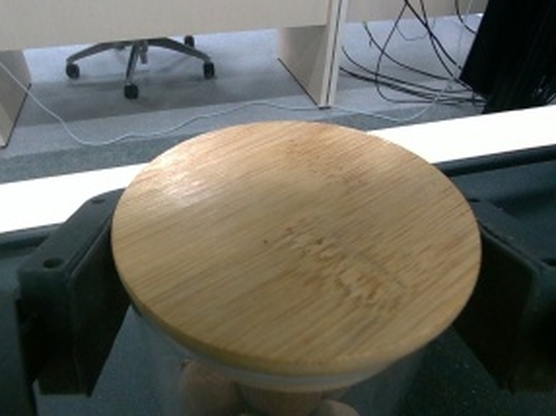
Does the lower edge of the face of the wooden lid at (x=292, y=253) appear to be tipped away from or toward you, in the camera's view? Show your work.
Normal (right, down, forward): x=0.02, y=-0.76, z=-0.65
Result: Toward
